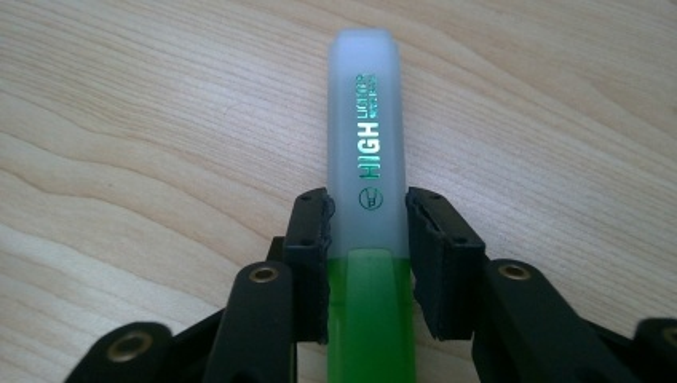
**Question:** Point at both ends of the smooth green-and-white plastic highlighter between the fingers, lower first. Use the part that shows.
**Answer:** (375, 382) and (361, 29)

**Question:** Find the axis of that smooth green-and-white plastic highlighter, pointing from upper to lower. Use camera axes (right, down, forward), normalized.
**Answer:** [0.01, 0.95, -0.31]

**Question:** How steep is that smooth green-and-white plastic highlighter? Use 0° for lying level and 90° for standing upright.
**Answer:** 1°

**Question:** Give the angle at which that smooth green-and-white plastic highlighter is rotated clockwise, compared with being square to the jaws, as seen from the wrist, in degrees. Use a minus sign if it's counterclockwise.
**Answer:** -1

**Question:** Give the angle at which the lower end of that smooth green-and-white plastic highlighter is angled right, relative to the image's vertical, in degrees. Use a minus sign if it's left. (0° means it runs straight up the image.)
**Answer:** 2

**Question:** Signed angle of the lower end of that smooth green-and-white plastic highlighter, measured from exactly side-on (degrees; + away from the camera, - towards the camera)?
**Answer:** -20

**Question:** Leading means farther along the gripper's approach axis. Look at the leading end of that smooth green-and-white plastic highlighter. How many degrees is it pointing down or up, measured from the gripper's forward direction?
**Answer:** 54° up

